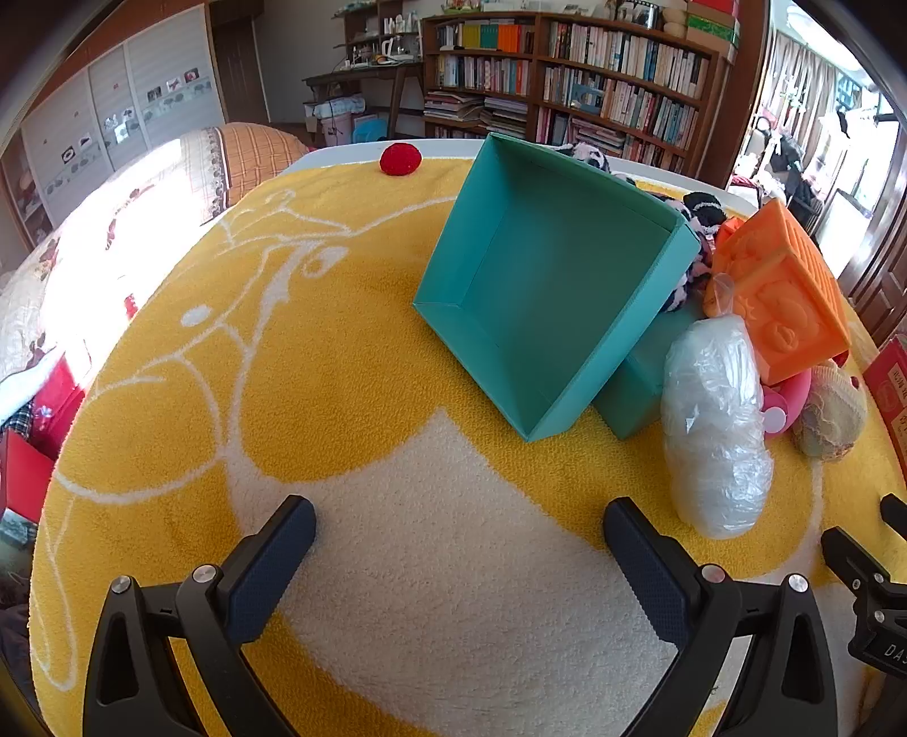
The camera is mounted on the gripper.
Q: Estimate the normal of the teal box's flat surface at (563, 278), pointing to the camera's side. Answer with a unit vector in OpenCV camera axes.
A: (-0.79, -0.02, -0.62)
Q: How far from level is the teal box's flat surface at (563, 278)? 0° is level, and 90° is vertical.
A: 61°
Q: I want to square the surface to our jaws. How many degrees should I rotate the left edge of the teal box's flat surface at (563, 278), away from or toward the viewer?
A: Turn it 52° toward the viewer
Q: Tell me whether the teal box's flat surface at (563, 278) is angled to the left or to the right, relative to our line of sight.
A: Left
